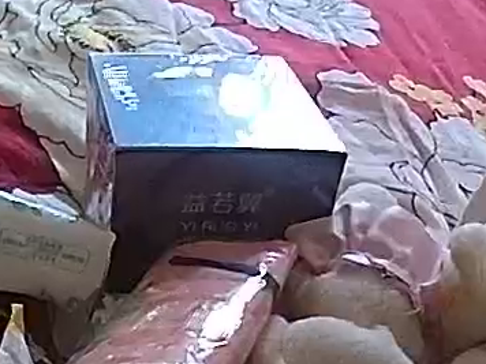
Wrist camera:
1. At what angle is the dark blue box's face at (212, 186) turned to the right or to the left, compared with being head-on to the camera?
14° right
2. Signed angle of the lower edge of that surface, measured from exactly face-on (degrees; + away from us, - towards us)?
30
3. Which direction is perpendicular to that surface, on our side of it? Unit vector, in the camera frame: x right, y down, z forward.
x=0.25, y=0.49, z=-0.84
